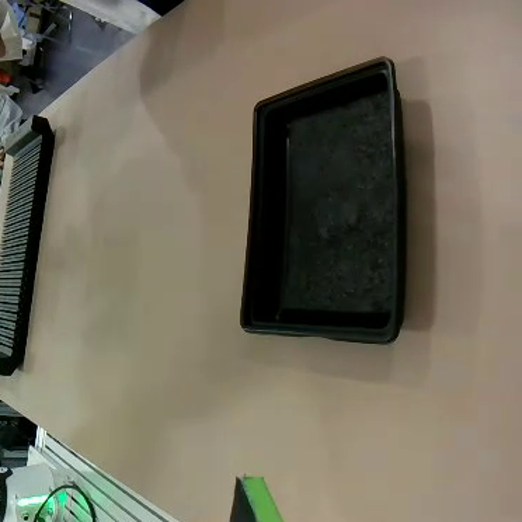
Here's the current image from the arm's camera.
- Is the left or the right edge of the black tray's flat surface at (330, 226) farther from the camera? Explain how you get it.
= Normal (right, down, forward): (-0.69, -0.19, -0.69)
Result: the left edge
